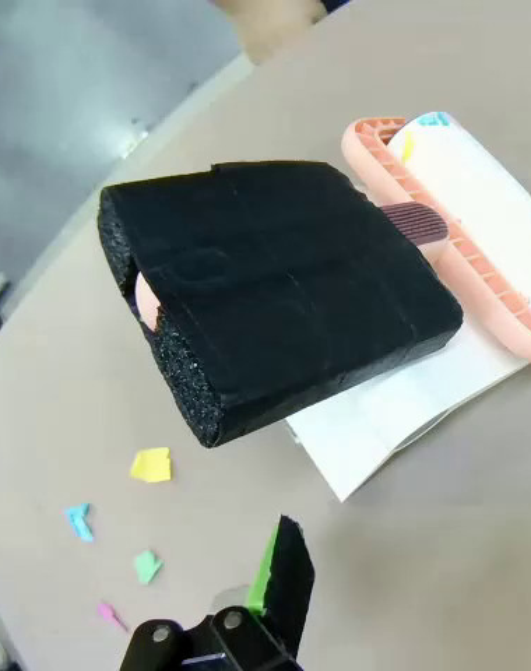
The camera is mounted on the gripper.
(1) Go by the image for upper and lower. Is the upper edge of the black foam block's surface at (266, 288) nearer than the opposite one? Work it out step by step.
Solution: Normal (right, down, forward): x=0.26, y=-0.54, z=-0.80
Result: Nope.
